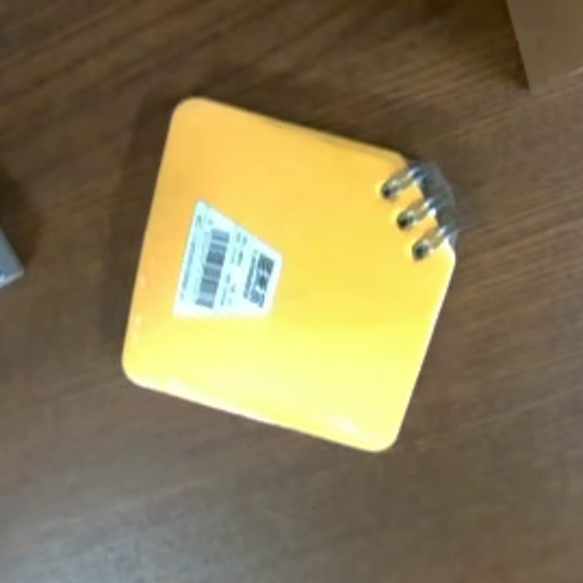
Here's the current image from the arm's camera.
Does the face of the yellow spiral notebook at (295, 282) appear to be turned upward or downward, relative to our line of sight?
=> down
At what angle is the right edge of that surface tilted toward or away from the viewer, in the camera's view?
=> 7 deg toward
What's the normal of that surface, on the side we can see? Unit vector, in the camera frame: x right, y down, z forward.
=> x=-0.13, y=0.19, z=-0.97
